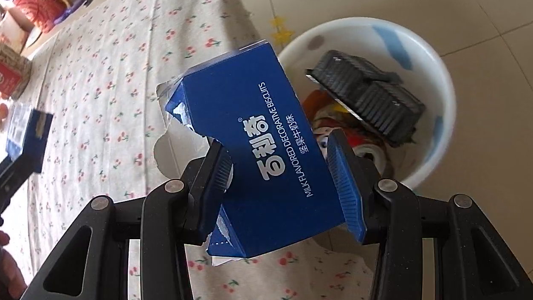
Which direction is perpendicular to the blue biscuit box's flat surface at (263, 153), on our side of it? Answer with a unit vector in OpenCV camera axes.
x=-0.03, y=-0.05, z=-1.00

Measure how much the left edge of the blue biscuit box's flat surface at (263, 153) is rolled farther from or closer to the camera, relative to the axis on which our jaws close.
1° closer to the camera

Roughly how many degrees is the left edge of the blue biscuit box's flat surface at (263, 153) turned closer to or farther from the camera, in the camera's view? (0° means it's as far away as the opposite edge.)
2° farther from the camera

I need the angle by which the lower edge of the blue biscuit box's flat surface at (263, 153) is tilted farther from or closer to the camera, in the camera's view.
2° closer to the camera

